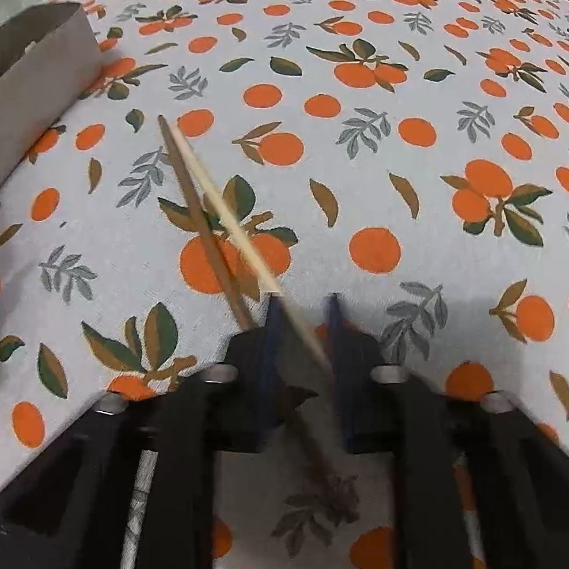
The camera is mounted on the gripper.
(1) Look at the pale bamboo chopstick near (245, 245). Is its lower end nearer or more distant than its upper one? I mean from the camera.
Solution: nearer
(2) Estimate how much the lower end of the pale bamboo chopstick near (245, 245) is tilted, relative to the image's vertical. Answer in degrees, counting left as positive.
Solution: -33
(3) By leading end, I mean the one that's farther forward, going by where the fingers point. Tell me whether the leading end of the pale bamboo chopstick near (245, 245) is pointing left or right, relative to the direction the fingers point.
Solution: left
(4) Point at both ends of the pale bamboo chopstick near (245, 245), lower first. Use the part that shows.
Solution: (331, 371) and (165, 114)
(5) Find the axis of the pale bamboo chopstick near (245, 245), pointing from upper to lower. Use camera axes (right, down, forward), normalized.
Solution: [0.54, 0.78, -0.31]
